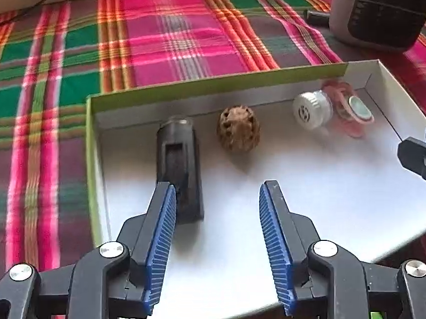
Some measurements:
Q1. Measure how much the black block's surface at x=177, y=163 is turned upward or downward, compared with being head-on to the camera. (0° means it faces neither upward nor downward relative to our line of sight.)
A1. 30 degrees up

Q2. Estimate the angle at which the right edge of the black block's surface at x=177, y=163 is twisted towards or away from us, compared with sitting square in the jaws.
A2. 7 degrees away

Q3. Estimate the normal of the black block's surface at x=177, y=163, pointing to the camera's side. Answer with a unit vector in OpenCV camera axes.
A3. [0.13, -0.50, -0.85]

